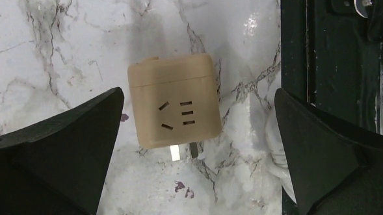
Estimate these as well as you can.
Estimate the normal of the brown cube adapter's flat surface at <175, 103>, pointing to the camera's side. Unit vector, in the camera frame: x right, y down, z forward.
x=0.01, y=0.22, z=-0.98
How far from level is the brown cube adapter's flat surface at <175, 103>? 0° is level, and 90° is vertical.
1°.
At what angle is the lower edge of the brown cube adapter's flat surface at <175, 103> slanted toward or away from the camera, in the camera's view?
Away from the camera by 12°.
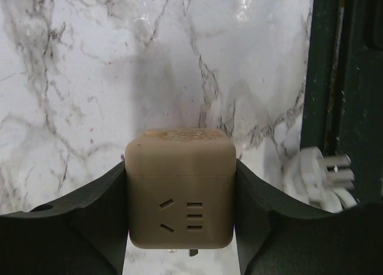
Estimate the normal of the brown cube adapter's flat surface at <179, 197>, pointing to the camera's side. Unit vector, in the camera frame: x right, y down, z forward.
x=-0.01, y=0.18, z=-0.98
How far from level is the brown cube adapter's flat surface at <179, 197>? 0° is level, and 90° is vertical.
3°.
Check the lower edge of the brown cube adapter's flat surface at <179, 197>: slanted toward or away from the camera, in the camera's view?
Away from the camera.
